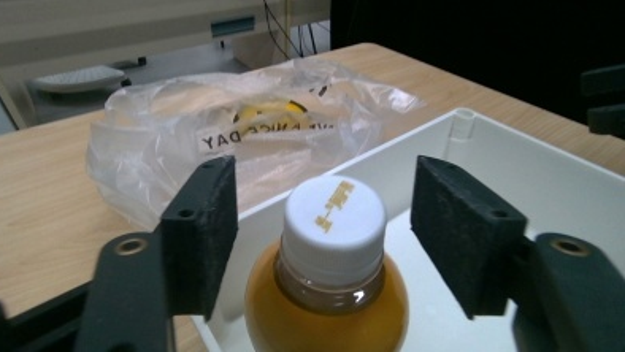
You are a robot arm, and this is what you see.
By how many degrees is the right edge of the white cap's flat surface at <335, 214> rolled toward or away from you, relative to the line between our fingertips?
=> away by 2 degrees
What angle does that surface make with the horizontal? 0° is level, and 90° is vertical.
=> 10 degrees
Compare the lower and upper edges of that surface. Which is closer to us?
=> lower
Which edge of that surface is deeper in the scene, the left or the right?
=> right
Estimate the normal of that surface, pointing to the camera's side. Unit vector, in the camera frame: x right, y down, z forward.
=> [0.09, -0.68, -0.73]
